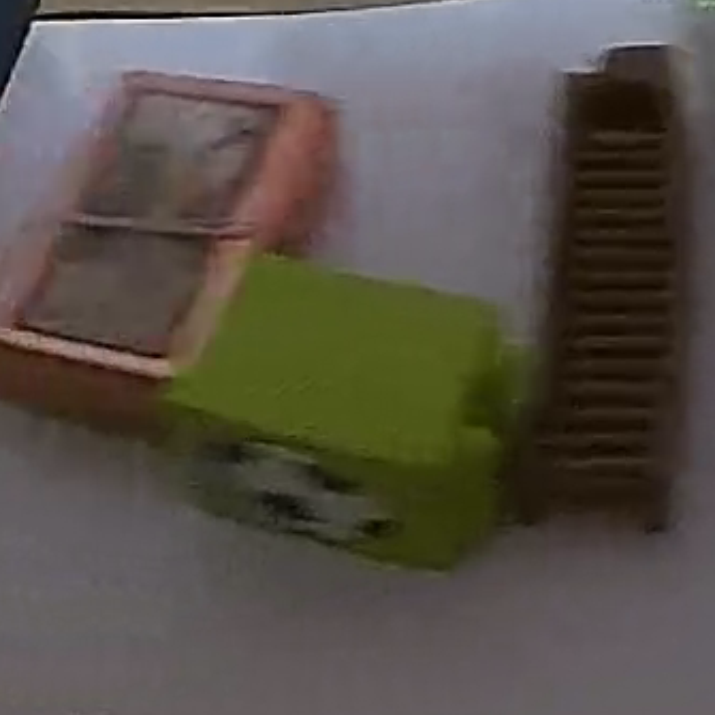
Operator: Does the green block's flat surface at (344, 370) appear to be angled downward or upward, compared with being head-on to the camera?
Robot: Up.
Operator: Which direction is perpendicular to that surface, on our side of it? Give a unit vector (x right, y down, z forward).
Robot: x=-0.09, y=-0.59, z=-0.80
